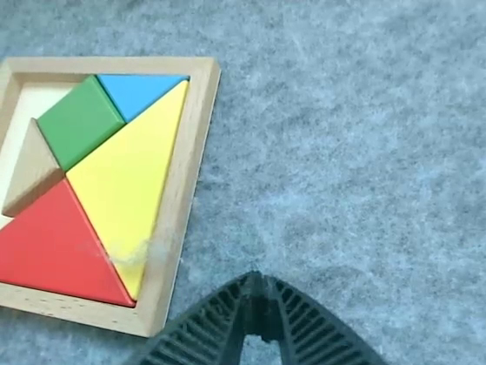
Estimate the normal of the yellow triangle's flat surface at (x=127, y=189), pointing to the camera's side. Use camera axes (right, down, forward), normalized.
[-0.31, -0.33, -0.89]
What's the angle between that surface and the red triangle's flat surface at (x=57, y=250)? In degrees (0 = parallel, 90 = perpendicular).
2°
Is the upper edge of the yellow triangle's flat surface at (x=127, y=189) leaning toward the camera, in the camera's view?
no
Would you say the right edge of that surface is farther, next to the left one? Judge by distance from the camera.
no
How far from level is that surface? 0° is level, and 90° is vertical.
1°
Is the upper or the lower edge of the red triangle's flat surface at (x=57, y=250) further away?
upper
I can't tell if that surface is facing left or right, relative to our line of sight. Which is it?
left
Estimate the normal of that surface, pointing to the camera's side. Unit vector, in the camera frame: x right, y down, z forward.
[-0.33, -0.31, -0.89]
